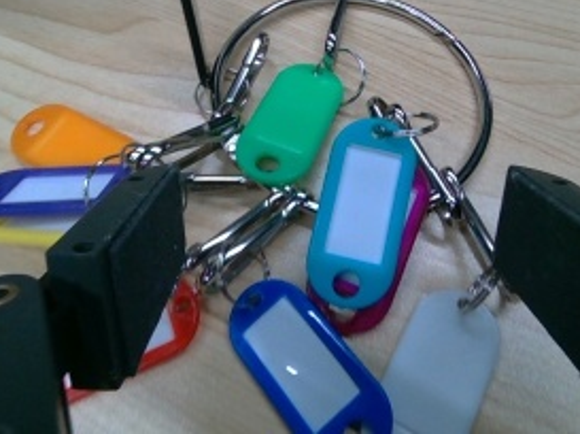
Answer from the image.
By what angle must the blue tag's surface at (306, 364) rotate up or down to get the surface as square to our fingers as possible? turn it 42° down
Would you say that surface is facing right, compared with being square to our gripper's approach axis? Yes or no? no
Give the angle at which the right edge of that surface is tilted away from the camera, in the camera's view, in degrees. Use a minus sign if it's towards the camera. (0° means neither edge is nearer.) -7
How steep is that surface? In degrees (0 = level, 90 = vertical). 6°
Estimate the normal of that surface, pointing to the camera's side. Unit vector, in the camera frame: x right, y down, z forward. x=-0.15, y=-0.32, z=-0.93
